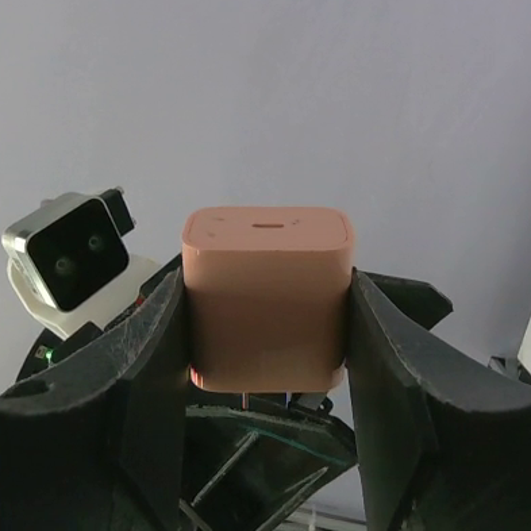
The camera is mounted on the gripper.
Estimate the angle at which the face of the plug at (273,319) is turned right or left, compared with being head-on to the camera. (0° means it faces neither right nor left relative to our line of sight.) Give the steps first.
Normal (right, down, forward): [-0.03, 0.41, -0.91]
Result: 1 degree left
